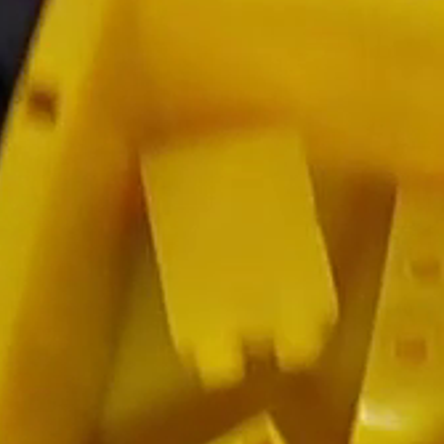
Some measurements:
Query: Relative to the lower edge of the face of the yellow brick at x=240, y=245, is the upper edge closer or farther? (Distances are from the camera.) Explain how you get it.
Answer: Normal (right, down, forward): [-0.03, -0.21, -0.98]
Result: farther
